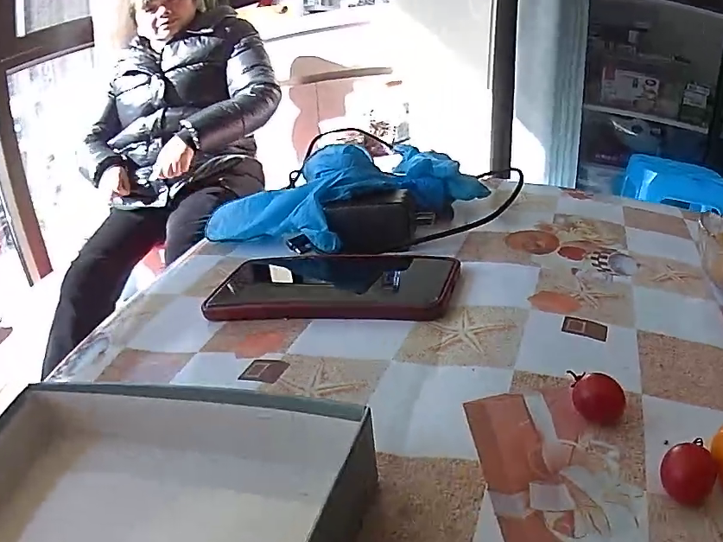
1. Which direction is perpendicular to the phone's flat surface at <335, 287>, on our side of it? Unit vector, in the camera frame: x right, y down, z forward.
(-0.11, -0.90, -0.42)
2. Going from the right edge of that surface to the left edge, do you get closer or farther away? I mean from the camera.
Farther away
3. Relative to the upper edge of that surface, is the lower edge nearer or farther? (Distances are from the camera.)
Nearer
